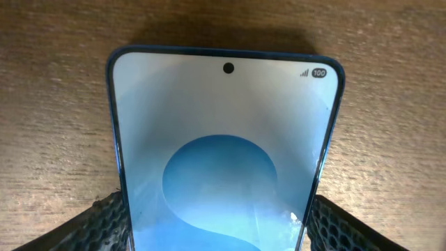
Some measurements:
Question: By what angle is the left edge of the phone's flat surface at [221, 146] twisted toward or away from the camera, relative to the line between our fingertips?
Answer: Toward by 2°.

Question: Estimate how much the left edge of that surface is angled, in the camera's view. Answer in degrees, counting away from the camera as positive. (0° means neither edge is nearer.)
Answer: -2

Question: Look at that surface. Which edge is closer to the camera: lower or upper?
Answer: Upper.

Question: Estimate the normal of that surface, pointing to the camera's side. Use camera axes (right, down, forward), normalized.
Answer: [0.04, 0.36, -0.93]

